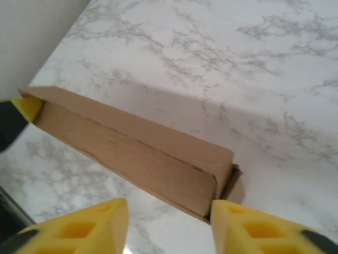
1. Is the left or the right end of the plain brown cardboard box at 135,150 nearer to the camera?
right
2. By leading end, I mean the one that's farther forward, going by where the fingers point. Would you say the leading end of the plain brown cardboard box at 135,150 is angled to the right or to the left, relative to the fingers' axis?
left
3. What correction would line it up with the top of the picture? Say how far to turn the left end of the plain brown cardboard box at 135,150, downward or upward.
turn it 27° down
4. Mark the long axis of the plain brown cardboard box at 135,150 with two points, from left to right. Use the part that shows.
19,91 and 240,202
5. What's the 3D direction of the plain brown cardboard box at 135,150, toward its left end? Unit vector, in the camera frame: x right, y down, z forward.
[-0.83, -0.33, 0.45]
